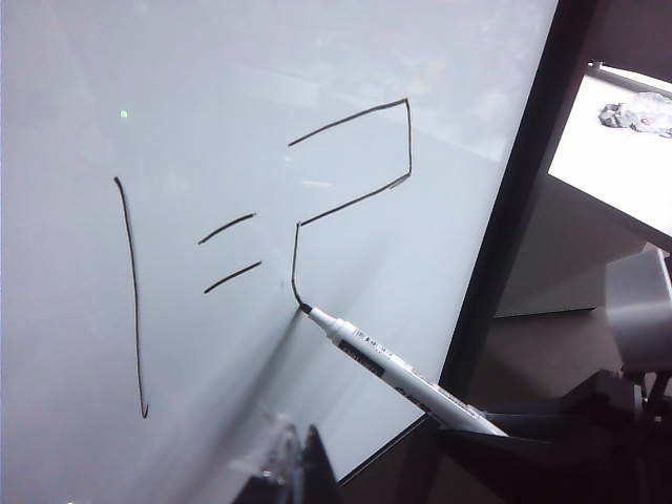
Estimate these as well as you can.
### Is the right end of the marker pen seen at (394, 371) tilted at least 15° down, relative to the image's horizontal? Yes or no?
yes

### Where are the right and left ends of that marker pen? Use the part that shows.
(500, 445) and (300, 305)

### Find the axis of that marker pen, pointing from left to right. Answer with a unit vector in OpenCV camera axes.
[0.81, 0.52, -0.29]

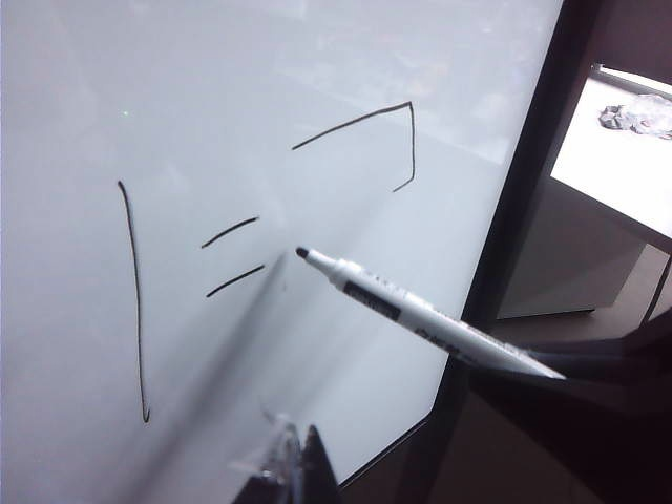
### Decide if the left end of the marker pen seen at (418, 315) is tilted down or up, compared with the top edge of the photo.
up

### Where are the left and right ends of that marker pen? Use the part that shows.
(295, 250) and (558, 389)

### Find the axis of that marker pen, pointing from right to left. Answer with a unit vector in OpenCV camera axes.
[-0.87, -0.45, 0.22]

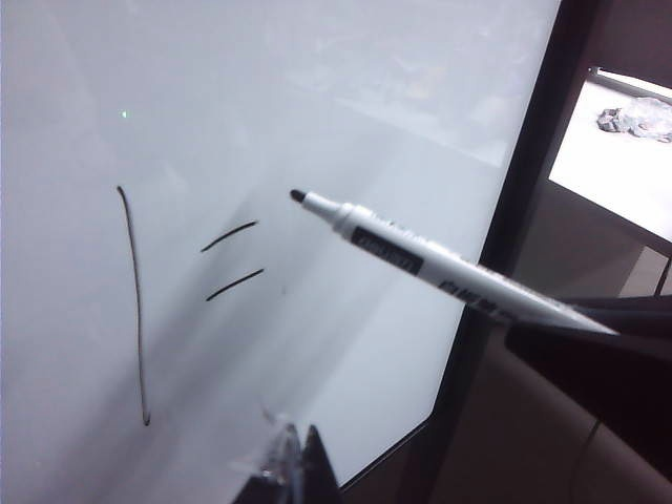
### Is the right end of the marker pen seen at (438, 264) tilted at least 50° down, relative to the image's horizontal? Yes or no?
no

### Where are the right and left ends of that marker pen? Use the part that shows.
(609, 346) and (290, 193)

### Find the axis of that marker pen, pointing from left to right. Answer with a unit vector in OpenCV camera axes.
[0.90, 0.44, -0.08]

